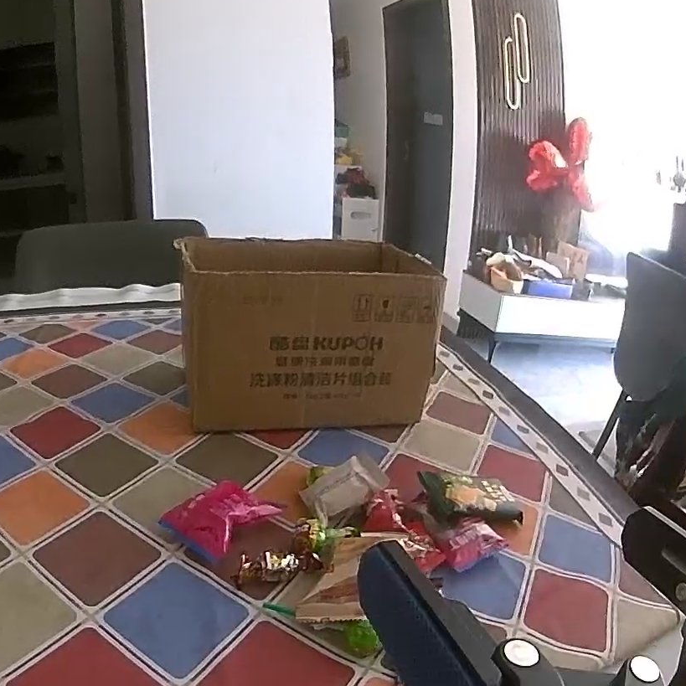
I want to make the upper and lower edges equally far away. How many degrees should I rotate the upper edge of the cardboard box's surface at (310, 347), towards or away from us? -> Turn it 25 deg away from us.
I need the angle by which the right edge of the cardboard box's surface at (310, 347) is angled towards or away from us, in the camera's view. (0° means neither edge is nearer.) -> 15 deg away.
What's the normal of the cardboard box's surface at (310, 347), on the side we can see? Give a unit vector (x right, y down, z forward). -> (0.29, 0.41, -0.86)
